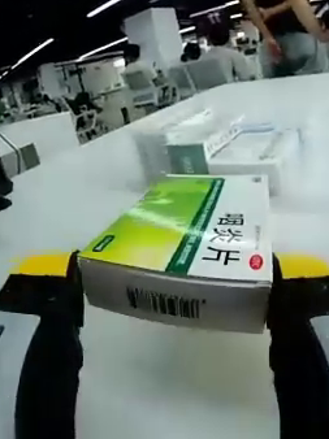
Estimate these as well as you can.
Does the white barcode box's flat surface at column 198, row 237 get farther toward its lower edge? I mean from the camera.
No.

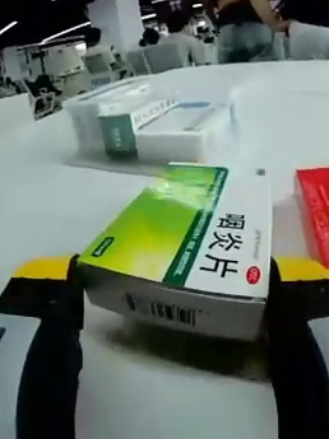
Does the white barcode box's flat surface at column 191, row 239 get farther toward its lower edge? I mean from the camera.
No.

